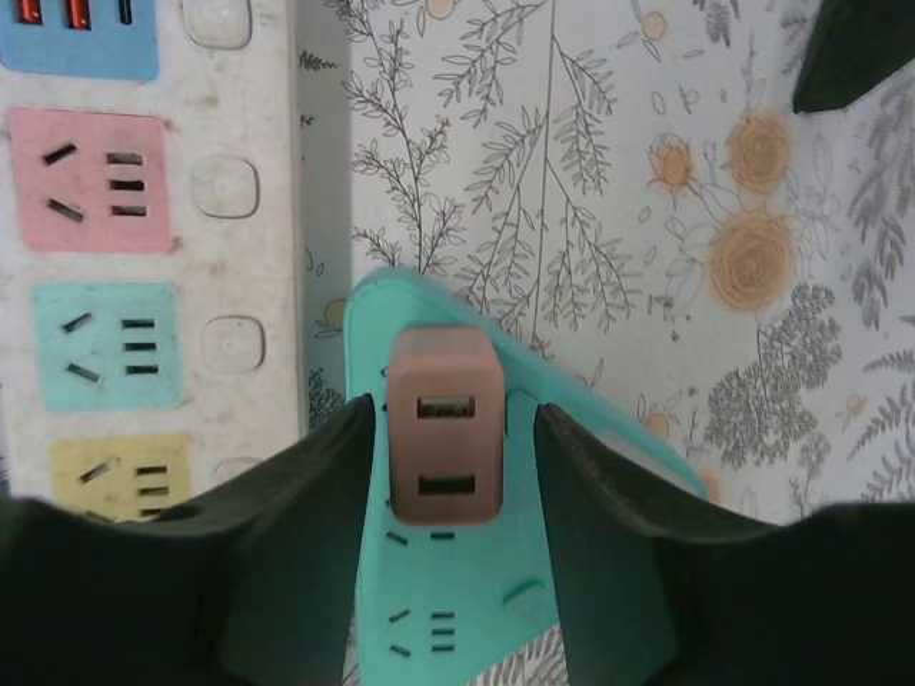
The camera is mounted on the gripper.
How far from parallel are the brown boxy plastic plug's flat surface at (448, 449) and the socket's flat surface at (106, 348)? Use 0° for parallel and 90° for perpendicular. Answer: 9 degrees
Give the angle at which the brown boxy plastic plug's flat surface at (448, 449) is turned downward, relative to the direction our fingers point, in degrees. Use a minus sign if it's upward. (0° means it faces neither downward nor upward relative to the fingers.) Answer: -38
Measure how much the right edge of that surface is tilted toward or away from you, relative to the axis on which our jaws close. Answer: 5 degrees away
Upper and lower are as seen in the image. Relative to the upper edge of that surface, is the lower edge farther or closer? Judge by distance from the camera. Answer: farther
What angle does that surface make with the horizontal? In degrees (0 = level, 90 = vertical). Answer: 10 degrees
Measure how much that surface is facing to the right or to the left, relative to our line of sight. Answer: 4 degrees right
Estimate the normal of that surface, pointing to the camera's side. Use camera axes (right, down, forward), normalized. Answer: [0.08, 0.20, -0.98]
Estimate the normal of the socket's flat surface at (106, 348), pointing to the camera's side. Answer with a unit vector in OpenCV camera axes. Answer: [0.24, 0.20, -0.95]
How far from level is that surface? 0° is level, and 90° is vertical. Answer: 0 degrees
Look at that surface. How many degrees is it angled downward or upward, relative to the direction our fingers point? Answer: 38 degrees up
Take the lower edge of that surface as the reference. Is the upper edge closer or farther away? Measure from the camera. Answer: closer
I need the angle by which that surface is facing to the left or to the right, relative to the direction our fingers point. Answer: 18 degrees right
